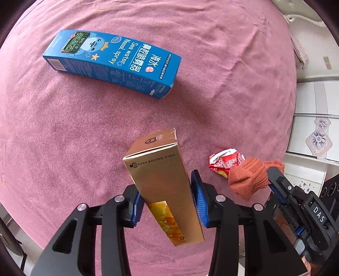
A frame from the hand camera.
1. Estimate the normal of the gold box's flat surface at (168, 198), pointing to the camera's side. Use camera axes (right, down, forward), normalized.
x=-0.01, y=0.27, z=-0.96
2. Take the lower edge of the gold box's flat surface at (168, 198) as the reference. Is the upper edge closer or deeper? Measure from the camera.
closer
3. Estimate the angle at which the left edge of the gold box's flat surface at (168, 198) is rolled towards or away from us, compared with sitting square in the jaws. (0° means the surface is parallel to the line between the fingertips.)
away from us by 1°
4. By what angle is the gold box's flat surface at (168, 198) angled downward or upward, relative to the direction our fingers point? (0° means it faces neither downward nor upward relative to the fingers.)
downward by 2°
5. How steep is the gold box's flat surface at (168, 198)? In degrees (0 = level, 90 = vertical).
22°
